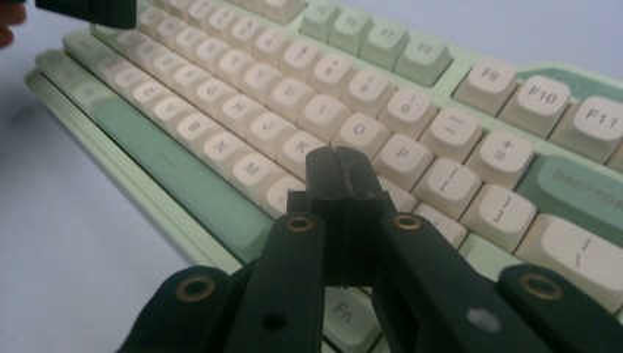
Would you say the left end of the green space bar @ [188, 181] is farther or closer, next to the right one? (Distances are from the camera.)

Farther

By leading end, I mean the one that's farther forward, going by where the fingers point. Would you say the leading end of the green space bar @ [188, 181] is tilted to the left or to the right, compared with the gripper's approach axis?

To the left

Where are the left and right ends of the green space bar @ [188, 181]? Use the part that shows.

[100, 102] and [263, 248]

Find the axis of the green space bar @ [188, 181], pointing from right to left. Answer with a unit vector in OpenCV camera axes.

x=-0.75, y=-0.52, z=0.41

